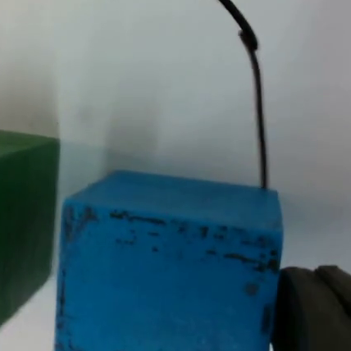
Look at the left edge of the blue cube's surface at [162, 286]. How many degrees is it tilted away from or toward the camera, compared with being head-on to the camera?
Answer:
away by 10 degrees
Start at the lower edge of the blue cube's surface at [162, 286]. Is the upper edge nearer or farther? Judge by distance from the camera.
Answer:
nearer
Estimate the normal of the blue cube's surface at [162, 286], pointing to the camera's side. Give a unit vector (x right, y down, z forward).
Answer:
x=-0.13, y=0.13, z=-0.98
